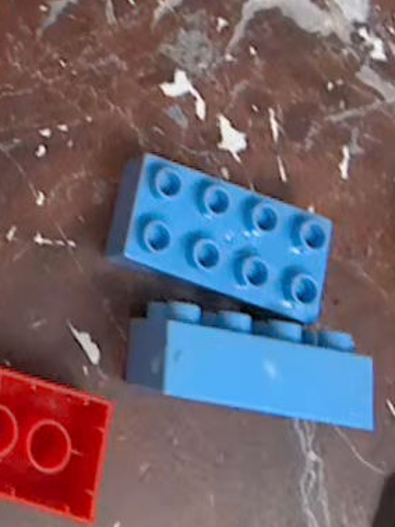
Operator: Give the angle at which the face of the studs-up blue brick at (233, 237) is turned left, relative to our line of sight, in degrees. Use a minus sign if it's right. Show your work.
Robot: Normal (right, down, forward): (0.43, -0.06, -0.90)
Result: -28
